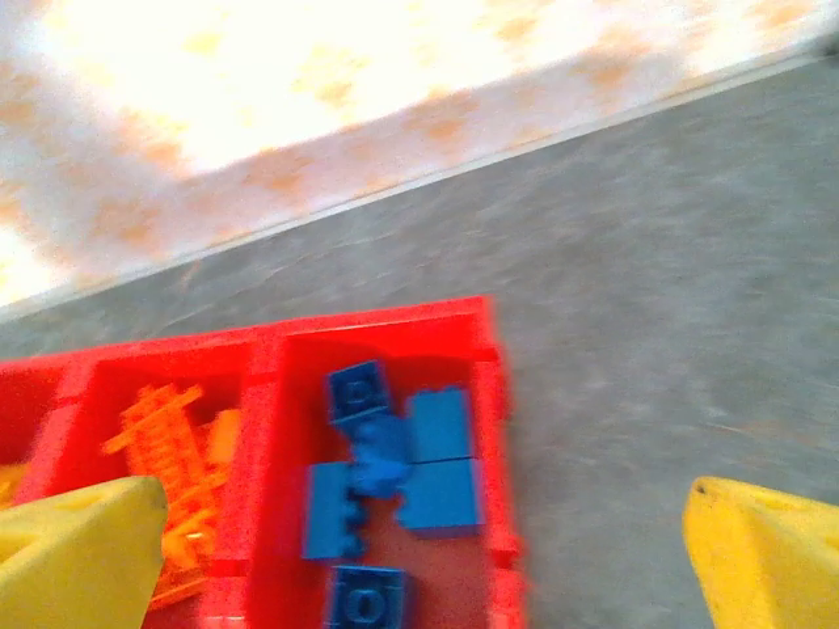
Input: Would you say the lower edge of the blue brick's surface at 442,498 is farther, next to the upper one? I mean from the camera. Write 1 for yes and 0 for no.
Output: 0
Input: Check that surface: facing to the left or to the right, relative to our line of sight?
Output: Left.
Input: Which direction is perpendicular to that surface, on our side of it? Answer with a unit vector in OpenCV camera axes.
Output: [-0.22, -0.53, -0.82]
